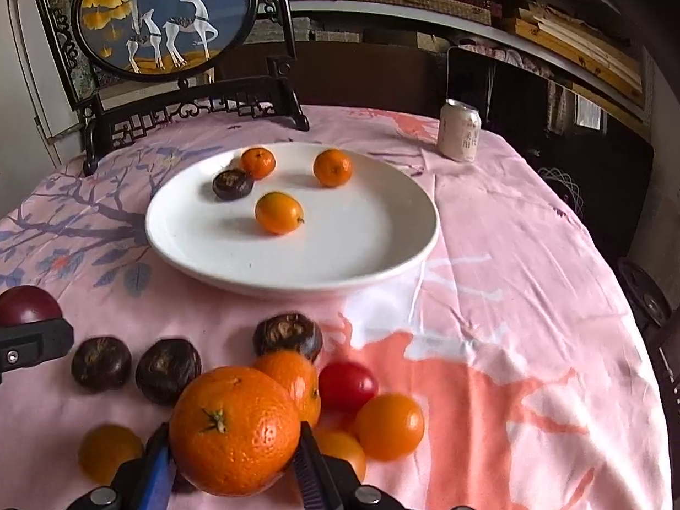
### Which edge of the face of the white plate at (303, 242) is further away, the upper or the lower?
The upper edge.

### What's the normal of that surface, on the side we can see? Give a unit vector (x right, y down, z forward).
x=0.08, y=-0.78, z=-0.61

